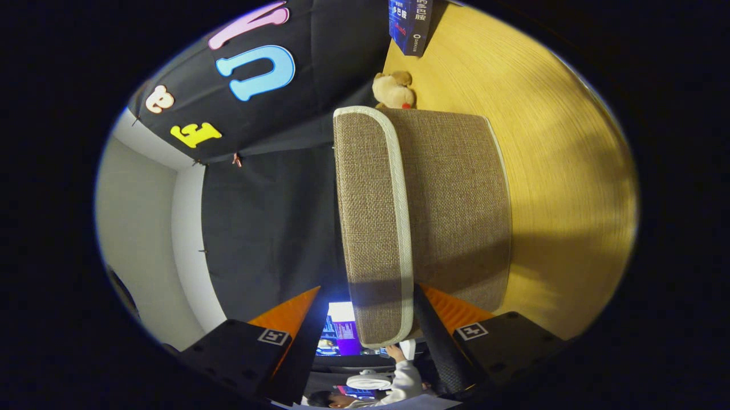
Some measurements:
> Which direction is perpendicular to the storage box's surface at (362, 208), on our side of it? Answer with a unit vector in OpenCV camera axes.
(0.20, -0.06, -0.98)
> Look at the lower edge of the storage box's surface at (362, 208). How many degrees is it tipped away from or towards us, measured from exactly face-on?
3 degrees towards us
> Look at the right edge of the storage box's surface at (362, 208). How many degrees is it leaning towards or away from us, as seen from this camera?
11 degrees away from us
